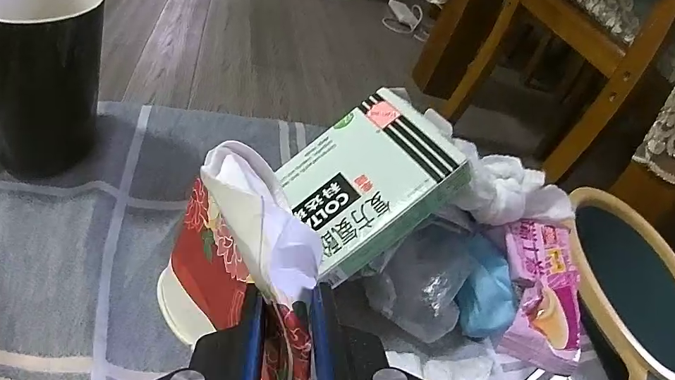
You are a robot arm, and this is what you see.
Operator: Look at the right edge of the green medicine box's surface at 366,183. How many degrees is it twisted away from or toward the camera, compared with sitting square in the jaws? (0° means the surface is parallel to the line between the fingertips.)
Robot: Toward by 24 degrees
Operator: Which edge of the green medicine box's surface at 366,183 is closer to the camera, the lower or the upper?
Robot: Lower
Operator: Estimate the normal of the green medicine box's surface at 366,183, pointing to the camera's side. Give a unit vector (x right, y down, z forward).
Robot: x=-0.30, y=-0.48, z=-0.83
